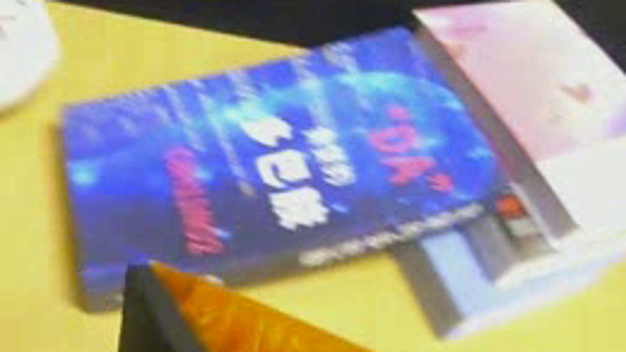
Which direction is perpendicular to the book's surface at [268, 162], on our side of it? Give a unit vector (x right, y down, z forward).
(0.05, -0.60, -0.80)
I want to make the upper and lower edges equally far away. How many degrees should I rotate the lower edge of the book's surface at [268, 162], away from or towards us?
turn it away from us by 38°
